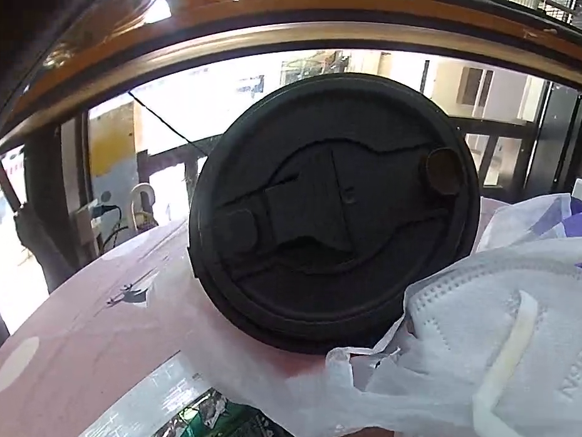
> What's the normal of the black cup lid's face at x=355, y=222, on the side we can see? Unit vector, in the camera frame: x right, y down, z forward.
x=-0.02, y=-0.19, z=-0.98
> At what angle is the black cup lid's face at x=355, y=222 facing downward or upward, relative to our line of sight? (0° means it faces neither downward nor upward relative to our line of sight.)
upward by 10°
